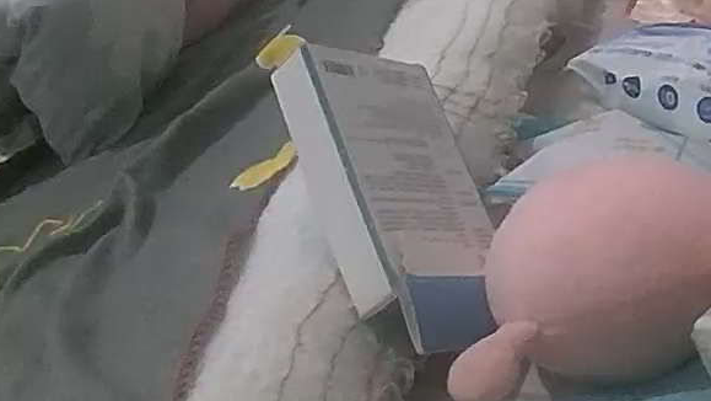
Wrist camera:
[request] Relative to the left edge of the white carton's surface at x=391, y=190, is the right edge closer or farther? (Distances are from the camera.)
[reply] Farther.
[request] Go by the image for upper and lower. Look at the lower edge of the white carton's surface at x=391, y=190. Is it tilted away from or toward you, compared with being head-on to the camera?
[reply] Toward.
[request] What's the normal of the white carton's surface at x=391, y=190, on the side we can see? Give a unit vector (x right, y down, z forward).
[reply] (0.56, -0.58, -0.60)
